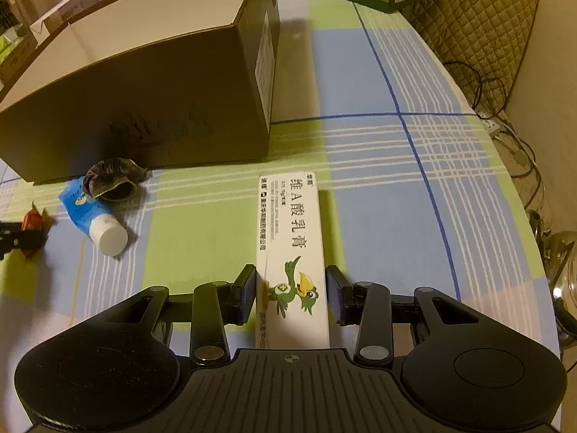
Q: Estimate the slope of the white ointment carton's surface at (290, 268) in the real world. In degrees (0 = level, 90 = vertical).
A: 4°
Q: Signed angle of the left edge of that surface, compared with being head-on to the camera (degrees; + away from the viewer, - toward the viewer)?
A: 5
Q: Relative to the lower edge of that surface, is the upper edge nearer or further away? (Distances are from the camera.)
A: Further away
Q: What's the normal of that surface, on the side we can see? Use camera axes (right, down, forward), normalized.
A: (-0.08, -0.50, -0.86)
